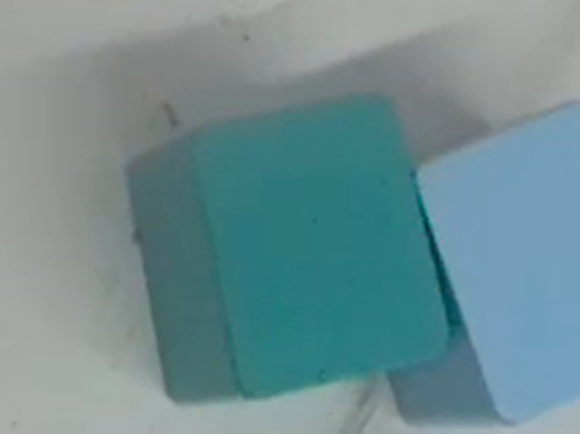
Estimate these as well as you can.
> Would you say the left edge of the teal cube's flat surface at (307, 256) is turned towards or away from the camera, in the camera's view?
Towards.
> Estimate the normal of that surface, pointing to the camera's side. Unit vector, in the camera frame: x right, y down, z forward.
[0.36, -0.11, -0.93]
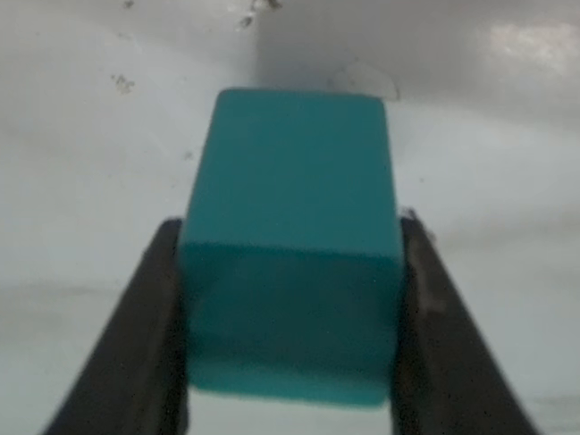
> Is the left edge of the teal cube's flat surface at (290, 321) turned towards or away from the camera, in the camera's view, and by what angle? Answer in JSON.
{"direction": "away", "degrees": 6}
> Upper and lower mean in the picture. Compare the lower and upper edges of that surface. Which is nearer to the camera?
Upper.
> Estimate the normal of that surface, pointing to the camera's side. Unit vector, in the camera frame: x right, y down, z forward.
[-0.07, 0.57, -0.82]
